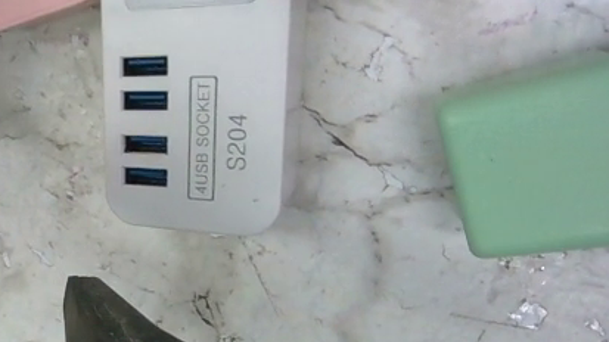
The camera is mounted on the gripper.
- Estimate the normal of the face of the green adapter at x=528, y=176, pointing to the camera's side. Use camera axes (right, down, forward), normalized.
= x=-0.15, y=0.23, z=-0.96
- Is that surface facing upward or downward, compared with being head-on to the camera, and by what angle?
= 14° down
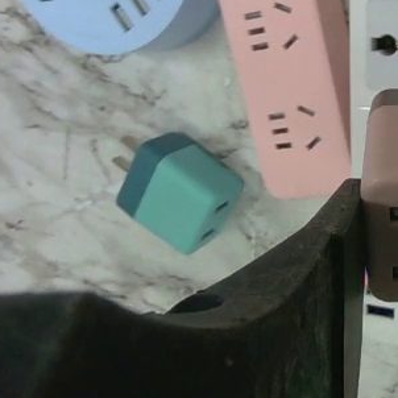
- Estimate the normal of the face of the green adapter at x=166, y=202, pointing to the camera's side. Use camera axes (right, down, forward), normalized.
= x=-0.57, y=0.35, z=-0.74
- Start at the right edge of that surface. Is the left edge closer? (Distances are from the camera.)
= No
